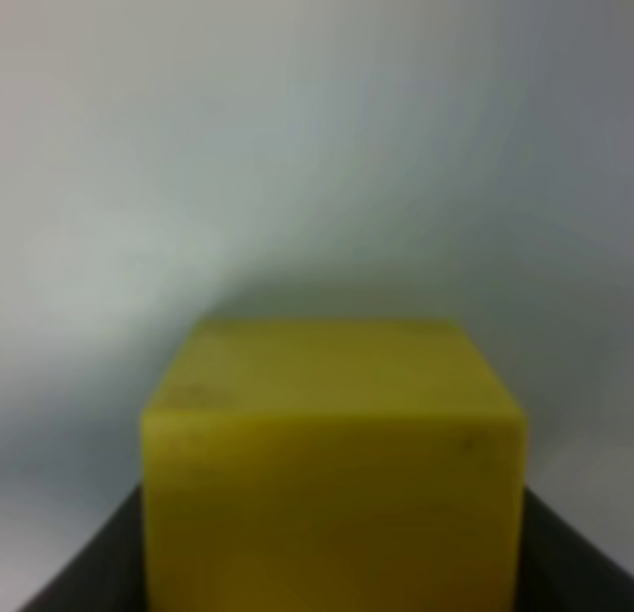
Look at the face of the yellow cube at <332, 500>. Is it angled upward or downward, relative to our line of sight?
Down
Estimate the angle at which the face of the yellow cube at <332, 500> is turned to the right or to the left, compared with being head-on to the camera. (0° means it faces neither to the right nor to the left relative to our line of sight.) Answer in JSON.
{"direction": "right", "degrees": 3}
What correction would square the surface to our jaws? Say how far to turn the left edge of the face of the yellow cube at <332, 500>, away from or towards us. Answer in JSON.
{"turn": "towards", "degrees": 1}
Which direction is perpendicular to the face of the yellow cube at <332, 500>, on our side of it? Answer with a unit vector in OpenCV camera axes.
x=0.02, y=0.25, z=-0.97
